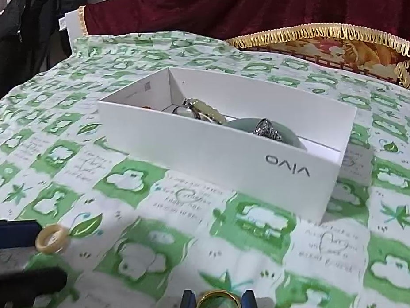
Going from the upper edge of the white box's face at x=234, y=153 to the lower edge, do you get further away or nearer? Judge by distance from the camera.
further away
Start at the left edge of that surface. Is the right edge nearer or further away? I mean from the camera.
nearer
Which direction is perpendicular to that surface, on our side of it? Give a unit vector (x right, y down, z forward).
x=-0.54, y=0.48, z=-0.69
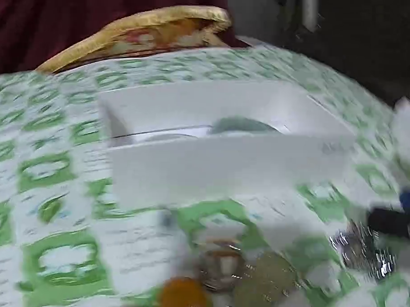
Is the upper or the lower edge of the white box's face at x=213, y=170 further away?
lower
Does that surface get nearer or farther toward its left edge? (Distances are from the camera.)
nearer
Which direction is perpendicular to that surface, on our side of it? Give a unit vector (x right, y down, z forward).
x=0.35, y=0.50, z=-0.79
